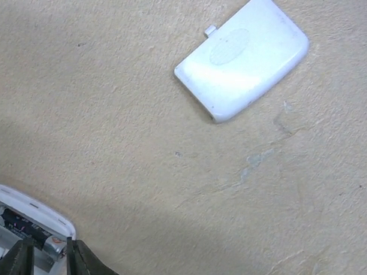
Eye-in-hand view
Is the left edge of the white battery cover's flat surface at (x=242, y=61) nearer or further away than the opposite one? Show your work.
Normal (right, down, forward): (0.15, -0.05, -0.99)
Result: Nearer
